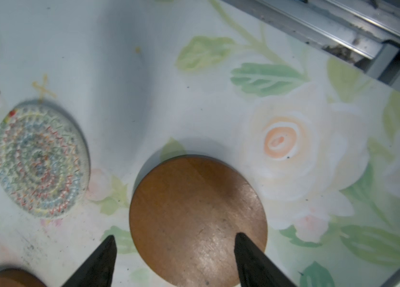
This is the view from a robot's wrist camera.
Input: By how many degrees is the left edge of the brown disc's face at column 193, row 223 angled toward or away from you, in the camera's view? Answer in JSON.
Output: {"direction": "away", "degrees": 5}
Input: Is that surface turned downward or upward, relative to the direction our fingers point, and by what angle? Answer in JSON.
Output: {"direction": "up", "degrees": 17}
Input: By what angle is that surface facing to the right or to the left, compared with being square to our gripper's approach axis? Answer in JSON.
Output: {"direction": "left", "degrees": 11}
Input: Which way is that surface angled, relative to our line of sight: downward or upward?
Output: down
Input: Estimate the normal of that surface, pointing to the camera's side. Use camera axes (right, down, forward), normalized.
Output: x=-0.02, y=0.13, z=-0.99
